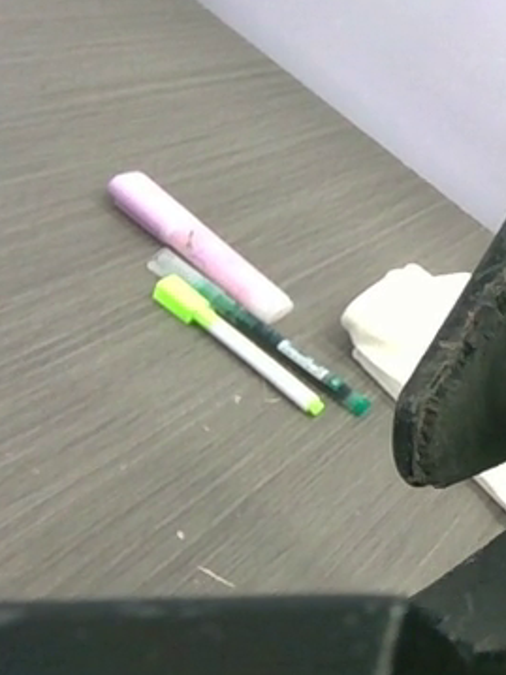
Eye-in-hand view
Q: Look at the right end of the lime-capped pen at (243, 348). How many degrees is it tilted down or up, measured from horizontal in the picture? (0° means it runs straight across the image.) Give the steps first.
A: Ends: right (321, 411); left (159, 280)
Result: down by 39°
